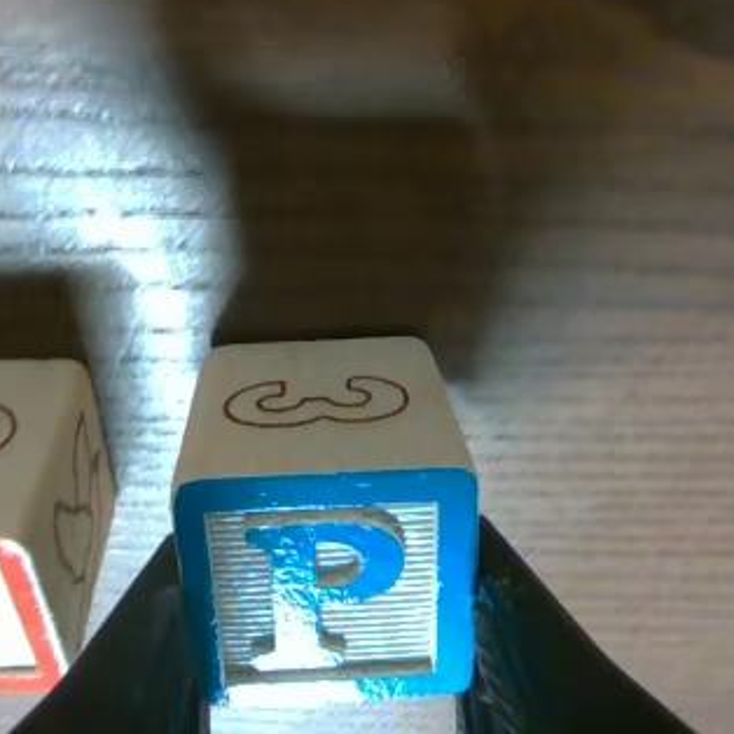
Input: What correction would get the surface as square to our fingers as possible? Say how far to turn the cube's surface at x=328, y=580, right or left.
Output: turn it 1 degree left
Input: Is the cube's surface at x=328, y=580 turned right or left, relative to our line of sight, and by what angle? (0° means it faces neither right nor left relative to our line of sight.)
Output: 2 degrees right
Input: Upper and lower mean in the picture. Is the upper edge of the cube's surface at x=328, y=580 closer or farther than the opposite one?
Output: closer
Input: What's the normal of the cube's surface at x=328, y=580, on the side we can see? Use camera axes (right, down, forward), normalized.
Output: x=0.08, y=0.38, z=-0.92
